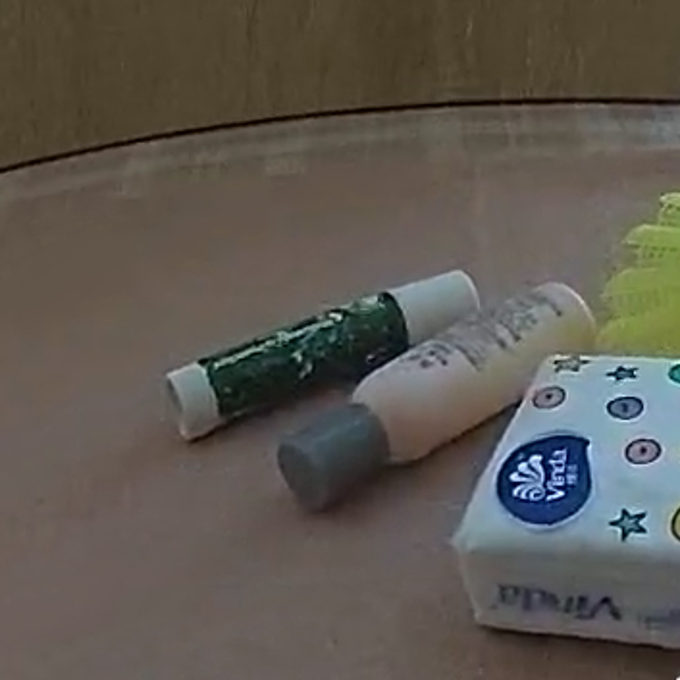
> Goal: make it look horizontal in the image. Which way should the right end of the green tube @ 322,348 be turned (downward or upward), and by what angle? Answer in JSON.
{"turn": "down", "degrees": 21}
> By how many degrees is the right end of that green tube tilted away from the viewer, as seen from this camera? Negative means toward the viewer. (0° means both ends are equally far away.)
18
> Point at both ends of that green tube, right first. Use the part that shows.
478,293 and 170,412
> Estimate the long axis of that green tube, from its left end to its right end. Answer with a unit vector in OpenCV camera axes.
(0.90, -0.31, 0.32)
